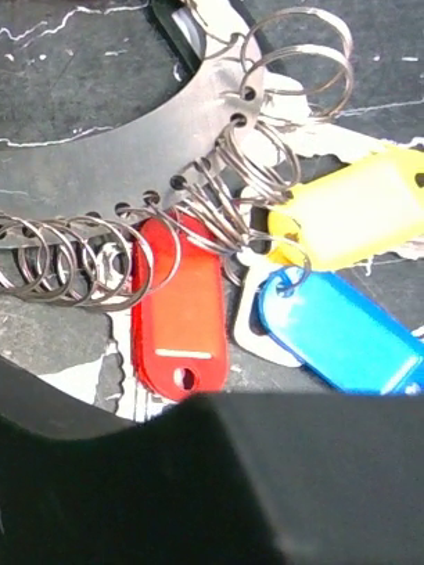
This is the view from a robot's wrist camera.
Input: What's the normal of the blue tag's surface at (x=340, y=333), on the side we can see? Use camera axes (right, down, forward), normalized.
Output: x=0.45, y=-0.08, z=-0.89
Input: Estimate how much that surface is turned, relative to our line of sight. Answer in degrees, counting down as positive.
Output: -1
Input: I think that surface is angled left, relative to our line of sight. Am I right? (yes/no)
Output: No
